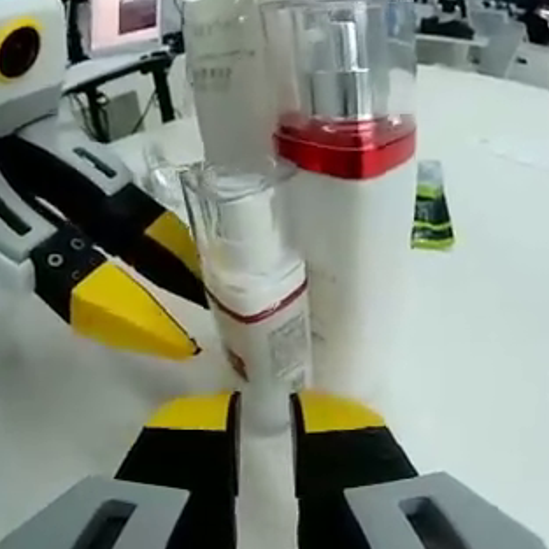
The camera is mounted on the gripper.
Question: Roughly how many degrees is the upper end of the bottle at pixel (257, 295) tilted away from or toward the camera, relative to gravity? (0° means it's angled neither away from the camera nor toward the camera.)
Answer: 4° away from the camera

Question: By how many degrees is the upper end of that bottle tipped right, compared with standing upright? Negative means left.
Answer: -1

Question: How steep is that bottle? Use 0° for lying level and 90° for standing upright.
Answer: 86°

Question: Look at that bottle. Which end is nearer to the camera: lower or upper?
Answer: the upper end

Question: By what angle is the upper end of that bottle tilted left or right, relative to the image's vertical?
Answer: 12° left

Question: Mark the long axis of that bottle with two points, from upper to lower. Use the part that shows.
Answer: (230, 158) and (286, 430)

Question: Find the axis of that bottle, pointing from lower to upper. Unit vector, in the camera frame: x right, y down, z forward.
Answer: [-0.13, -0.81, -0.58]

